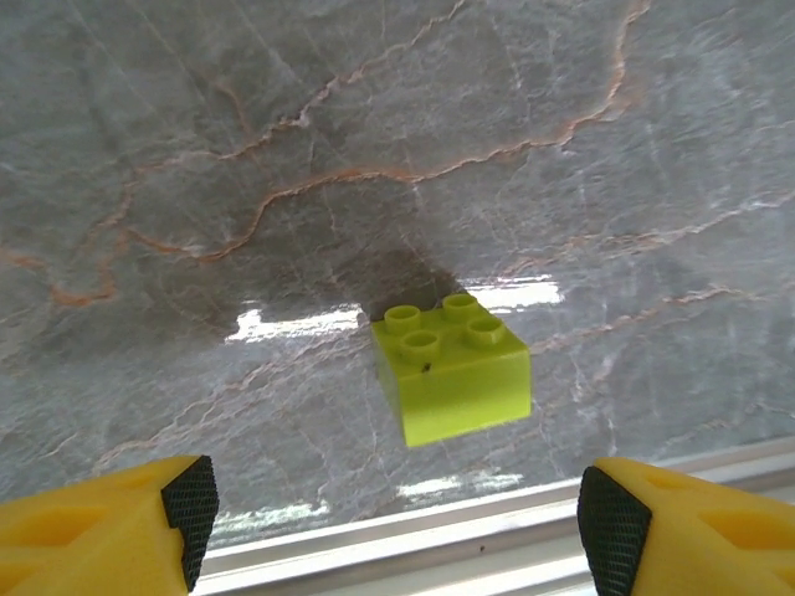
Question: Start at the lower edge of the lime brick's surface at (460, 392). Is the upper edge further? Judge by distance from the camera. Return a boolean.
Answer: false

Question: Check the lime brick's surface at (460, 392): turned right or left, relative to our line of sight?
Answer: right

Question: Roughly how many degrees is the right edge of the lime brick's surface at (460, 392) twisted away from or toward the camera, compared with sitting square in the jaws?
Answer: 13° away

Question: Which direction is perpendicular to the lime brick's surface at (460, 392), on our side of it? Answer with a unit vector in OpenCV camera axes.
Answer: [0.23, 0.34, -0.91]

